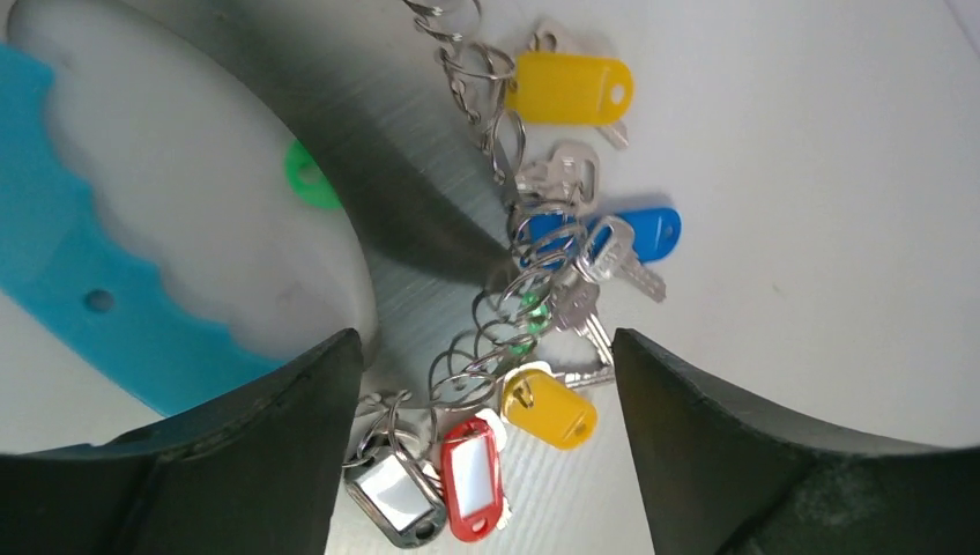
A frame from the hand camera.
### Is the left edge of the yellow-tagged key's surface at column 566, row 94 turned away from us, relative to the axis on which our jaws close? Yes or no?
No.

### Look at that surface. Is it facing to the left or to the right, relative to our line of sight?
Right.

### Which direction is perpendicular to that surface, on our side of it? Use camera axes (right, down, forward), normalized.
(0.23, 0.32, -0.92)

